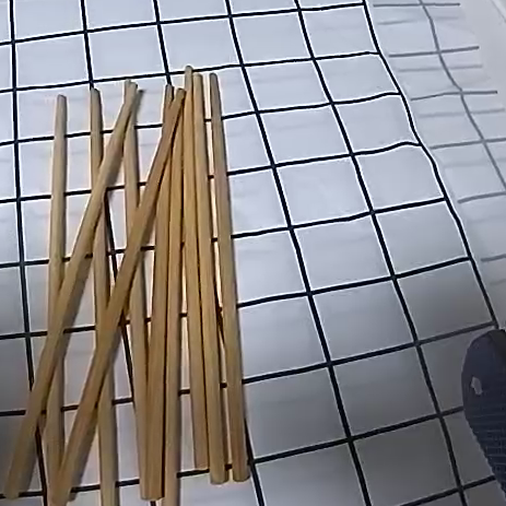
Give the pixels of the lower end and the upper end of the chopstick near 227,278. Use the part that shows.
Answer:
239,481 and 213,73
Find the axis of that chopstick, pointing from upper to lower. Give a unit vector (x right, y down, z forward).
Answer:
(0.08, 0.89, -0.45)
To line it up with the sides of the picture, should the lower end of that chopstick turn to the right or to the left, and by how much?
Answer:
Turn it left by 4°
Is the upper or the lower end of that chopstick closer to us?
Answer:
Lower
